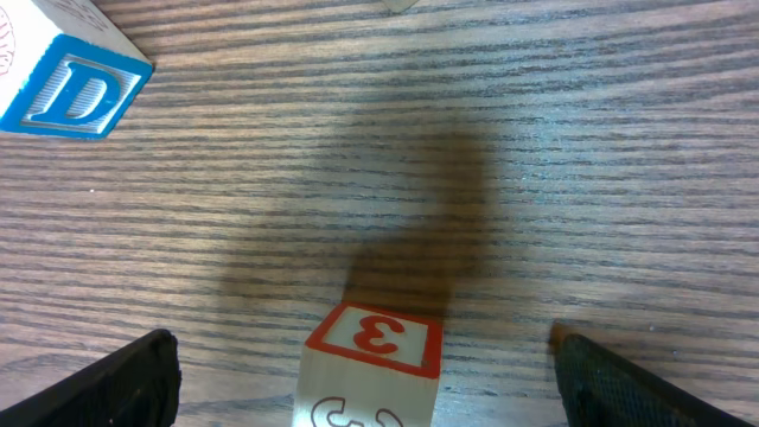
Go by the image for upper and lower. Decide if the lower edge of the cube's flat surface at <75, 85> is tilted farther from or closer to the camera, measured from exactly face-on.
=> farther
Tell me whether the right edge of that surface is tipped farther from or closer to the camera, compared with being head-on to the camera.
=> farther
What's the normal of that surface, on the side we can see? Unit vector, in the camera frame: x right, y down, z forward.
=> [0.71, 0.70, -0.03]
